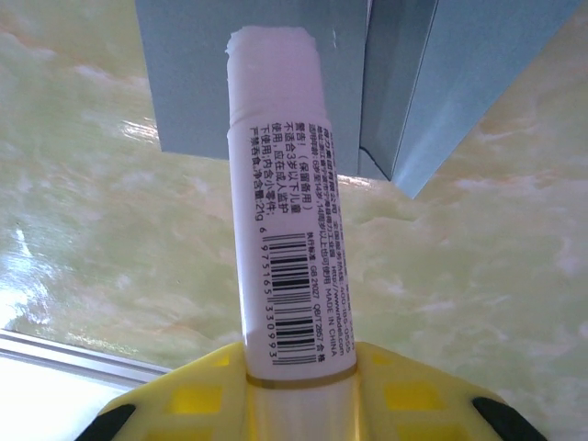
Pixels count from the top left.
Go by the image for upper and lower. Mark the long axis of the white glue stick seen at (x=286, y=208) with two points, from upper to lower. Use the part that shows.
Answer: (x=273, y=24) and (x=300, y=387)
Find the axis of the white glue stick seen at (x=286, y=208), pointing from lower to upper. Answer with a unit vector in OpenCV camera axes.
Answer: x=-0.07, y=-0.99, z=0.09
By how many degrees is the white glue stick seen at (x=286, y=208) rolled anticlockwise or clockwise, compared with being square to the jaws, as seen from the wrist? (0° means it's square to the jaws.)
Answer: 3 degrees anticlockwise.
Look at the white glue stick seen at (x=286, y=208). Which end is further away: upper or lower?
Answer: Upper.
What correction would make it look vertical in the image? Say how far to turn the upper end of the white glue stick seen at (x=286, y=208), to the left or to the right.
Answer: Turn it 4 degrees right.
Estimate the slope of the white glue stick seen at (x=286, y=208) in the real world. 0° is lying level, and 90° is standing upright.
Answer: 42 degrees.
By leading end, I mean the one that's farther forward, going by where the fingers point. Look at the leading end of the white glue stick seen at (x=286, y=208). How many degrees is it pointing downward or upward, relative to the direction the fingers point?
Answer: 61 degrees up.
